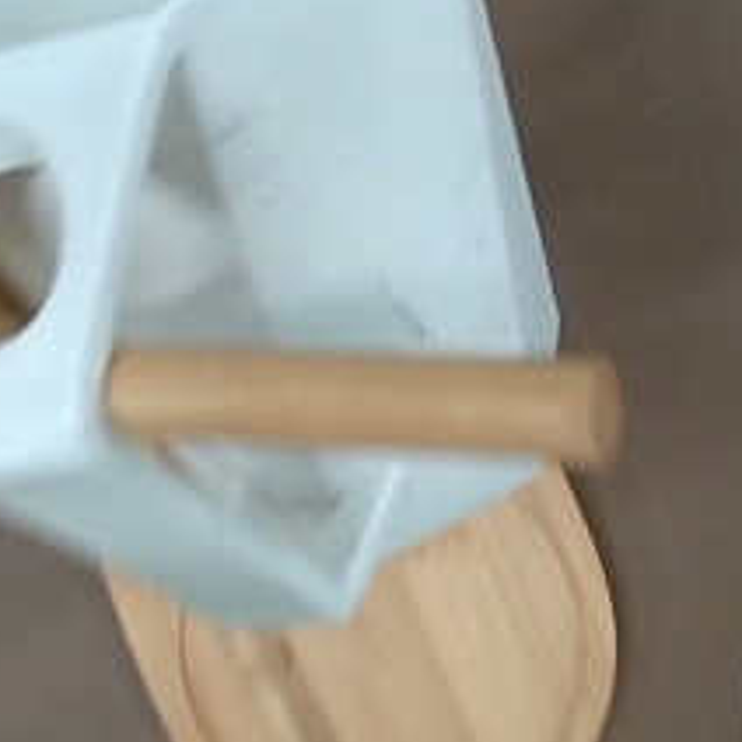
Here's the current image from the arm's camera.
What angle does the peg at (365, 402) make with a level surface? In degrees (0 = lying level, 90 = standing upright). 22 degrees
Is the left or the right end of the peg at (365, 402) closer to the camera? Right
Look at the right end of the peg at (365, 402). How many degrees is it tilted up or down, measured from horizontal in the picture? 3 degrees down
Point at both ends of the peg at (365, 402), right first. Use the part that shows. (621, 414) and (106, 390)
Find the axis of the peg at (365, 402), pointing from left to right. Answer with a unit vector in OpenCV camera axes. (0.90, 0.03, -0.44)
